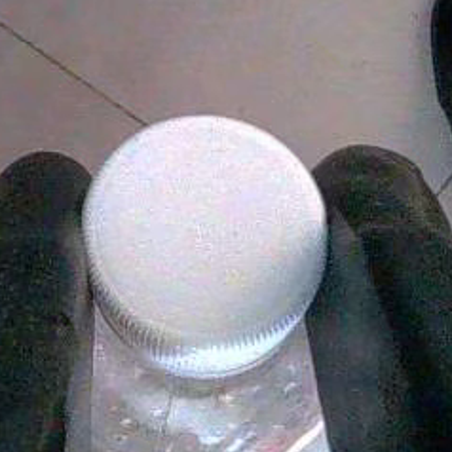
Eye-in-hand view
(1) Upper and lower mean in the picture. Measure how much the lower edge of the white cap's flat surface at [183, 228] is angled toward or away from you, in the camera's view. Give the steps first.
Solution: Normal (right, down, forward): (0.10, -0.29, -0.95)
Result: toward by 17 degrees
